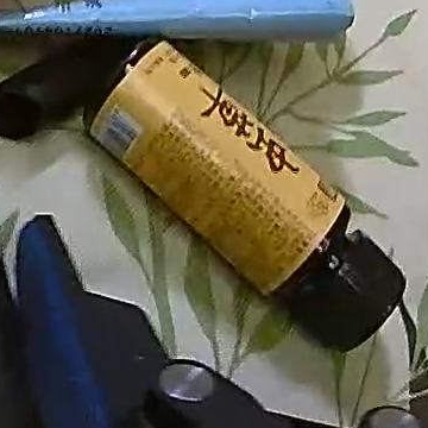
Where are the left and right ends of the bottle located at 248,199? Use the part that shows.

114,71 and 375,332

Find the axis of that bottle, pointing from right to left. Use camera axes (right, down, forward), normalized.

(-0.72, -0.69, -0.08)

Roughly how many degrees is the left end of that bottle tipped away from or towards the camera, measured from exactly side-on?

towards by 7 deg

